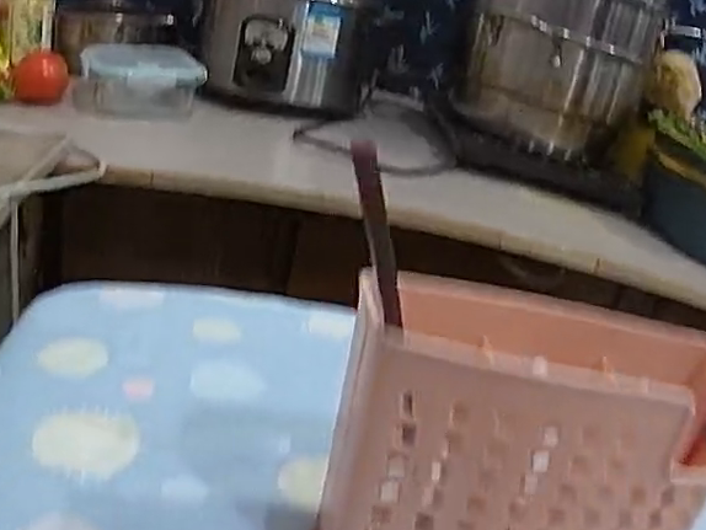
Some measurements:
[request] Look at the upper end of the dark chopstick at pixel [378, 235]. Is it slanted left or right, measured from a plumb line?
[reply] Left
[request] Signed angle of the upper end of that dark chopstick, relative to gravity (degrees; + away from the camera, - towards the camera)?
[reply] -18
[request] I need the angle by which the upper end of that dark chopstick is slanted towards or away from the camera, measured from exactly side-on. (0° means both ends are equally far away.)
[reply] 36° towards
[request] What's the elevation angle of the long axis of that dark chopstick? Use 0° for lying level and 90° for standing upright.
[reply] 65°
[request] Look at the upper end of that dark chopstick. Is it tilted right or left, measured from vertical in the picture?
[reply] Left
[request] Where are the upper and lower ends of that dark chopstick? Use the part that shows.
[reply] [360, 141] and [395, 329]
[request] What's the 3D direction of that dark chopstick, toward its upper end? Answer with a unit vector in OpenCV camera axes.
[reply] (-0.16, -0.78, -0.61)
